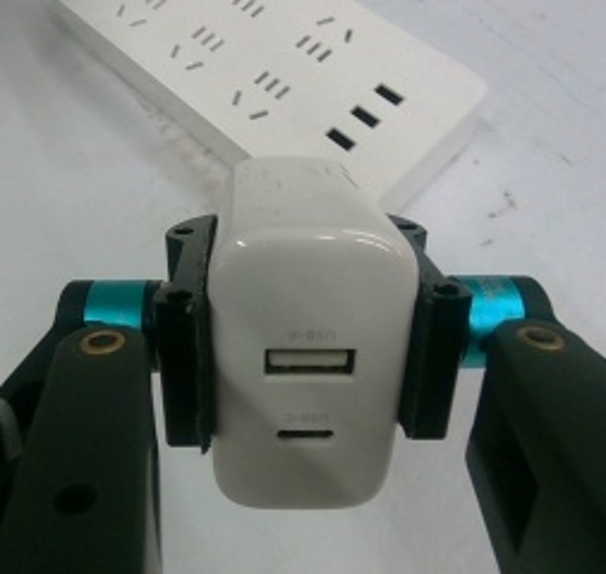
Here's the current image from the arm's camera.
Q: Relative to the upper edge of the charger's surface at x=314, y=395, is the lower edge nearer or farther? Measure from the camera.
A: farther
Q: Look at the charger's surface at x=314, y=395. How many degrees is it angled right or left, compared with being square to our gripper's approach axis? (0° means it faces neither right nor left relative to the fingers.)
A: 1 degree right
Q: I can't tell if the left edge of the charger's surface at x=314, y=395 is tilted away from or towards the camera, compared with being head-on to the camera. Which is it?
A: towards
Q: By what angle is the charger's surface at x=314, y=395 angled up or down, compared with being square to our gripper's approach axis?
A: 8 degrees down
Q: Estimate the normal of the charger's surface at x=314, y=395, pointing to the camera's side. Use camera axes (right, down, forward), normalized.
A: [0.11, 0.44, -0.89]
